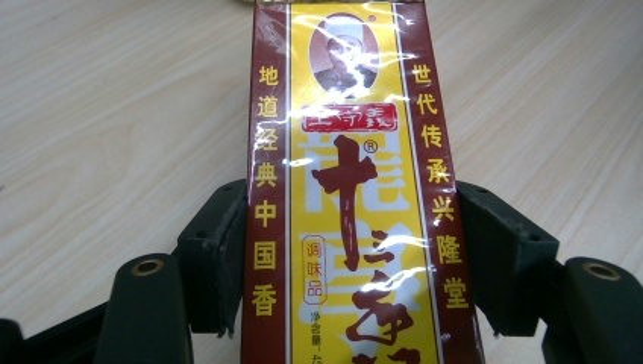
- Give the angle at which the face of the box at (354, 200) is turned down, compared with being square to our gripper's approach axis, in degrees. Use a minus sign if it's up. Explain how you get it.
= Normal (right, down, forward): x=0.02, y=-0.31, z=-0.95
Fingers: x=0.00, y=-0.30, z=0.95
Result: -36
